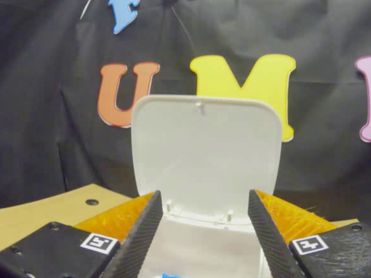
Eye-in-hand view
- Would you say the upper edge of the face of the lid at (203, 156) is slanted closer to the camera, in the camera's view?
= yes
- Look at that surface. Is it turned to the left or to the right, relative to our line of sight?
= left
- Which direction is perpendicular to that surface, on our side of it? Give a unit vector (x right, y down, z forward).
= x=-0.34, y=0.29, z=-0.89
